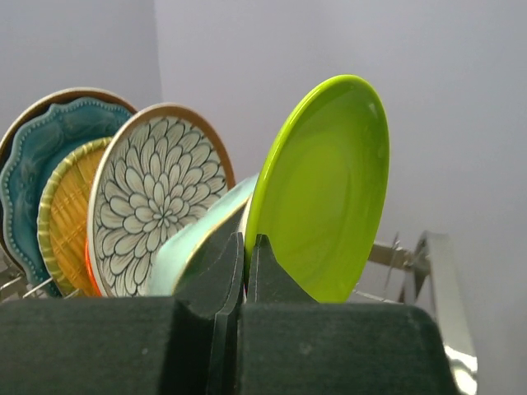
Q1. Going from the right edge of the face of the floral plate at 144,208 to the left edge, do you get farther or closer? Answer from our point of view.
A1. Closer.

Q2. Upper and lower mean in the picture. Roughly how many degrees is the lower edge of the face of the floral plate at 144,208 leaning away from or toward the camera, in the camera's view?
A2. 1 degree away from the camera.

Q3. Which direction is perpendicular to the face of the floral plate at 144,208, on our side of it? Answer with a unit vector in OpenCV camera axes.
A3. [0.92, 0.00, -0.39]

